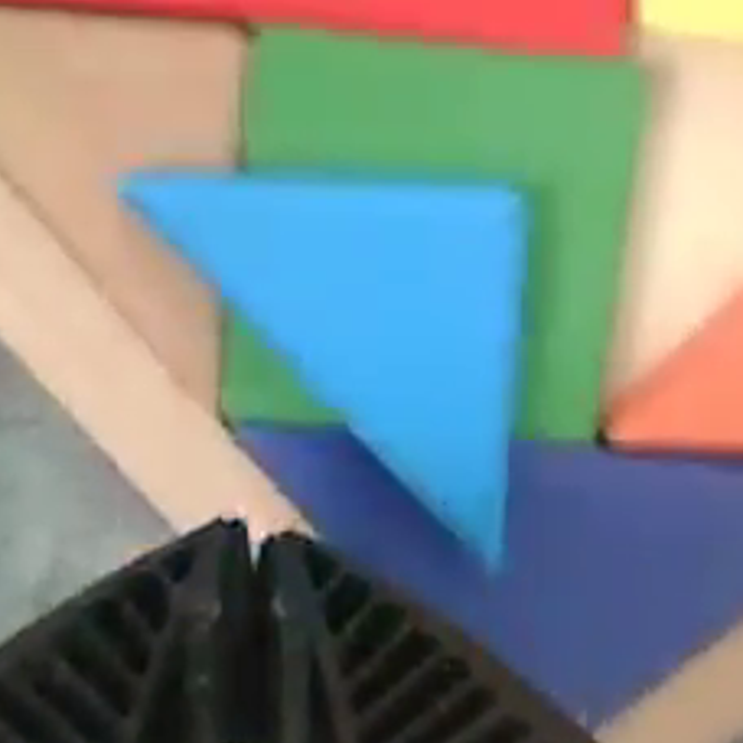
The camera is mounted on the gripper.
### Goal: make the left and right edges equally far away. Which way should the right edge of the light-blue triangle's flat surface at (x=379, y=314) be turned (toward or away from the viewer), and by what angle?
Turn it toward the viewer by 3°.

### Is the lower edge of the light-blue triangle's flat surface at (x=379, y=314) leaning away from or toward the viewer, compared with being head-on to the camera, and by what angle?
Away by 14°.

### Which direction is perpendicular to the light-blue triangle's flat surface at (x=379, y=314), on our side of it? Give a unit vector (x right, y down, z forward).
(0.05, 0.27, -0.96)

